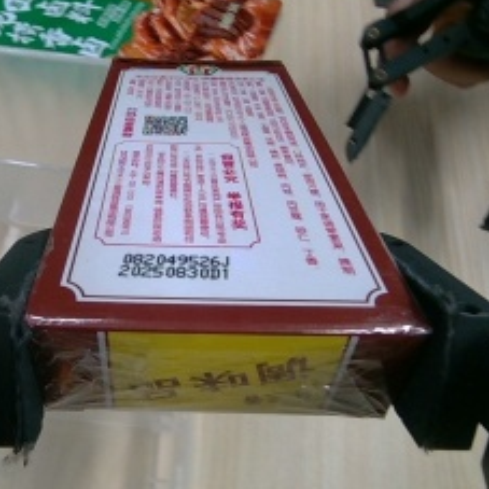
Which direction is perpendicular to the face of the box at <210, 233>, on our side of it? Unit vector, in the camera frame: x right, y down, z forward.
x=0.12, y=-0.73, z=-0.67

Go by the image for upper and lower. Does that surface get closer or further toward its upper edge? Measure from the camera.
Further.

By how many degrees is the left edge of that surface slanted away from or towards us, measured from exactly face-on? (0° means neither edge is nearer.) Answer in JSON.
{"direction": "towards", "degrees": 6}

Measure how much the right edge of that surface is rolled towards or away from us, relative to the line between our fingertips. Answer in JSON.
{"direction": "none", "degrees": 0}

